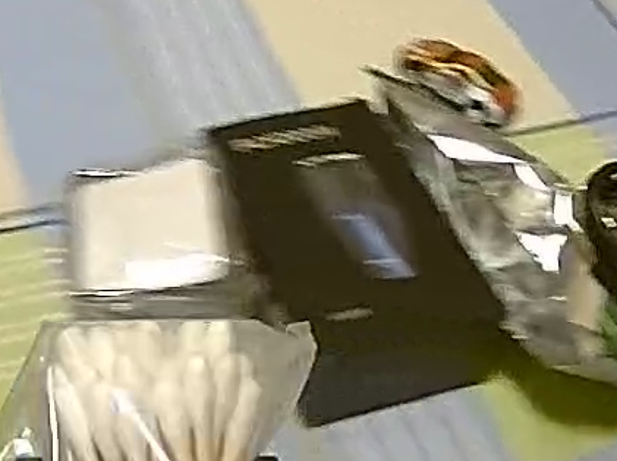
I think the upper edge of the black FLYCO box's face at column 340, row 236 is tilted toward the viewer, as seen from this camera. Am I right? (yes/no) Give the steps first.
Normal (right, down, forward): x=0.17, y=-0.68, z=-0.72
Result: no
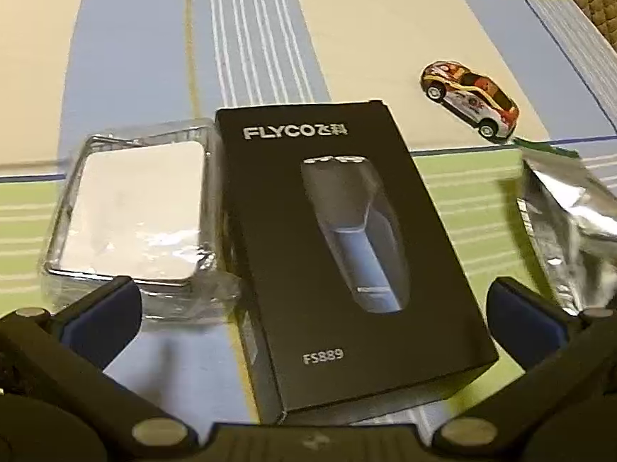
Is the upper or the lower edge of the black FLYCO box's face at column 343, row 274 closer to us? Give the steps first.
Normal (right, down, forward): x=0.21, y=-0.53, z=-0.82
Result: the lower edge
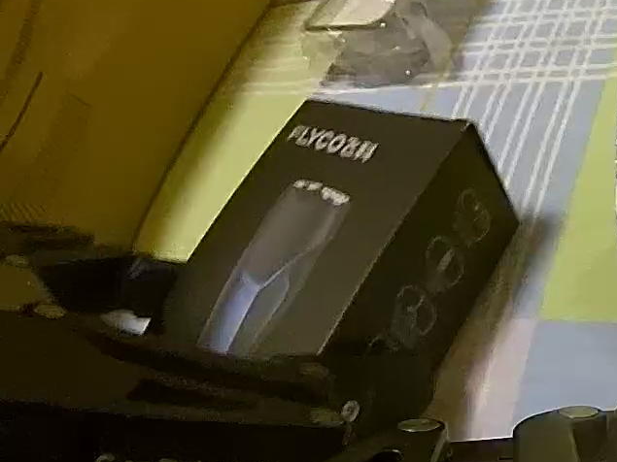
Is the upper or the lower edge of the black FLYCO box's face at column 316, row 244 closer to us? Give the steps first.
Normal (right, down, forward): x=-0.53, y=-0.58, z=-0.62
Result: the lower edge
